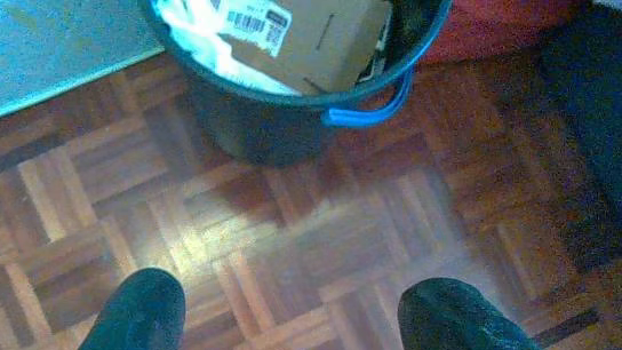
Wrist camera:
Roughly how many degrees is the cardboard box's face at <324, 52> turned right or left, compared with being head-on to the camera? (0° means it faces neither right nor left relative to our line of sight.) 29 degrees left
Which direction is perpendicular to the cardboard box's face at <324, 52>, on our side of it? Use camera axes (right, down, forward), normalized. [-0.50, 0.17, -0.85]
